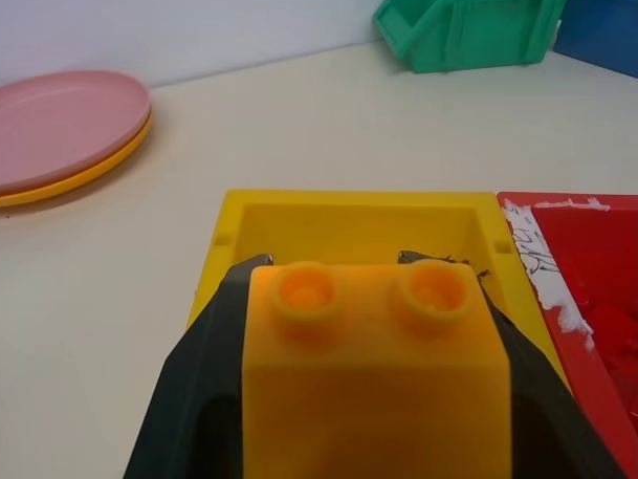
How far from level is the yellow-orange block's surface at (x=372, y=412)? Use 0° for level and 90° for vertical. 48 deg
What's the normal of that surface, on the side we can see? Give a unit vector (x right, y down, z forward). x=0.03, y=0.05, z=-1.00
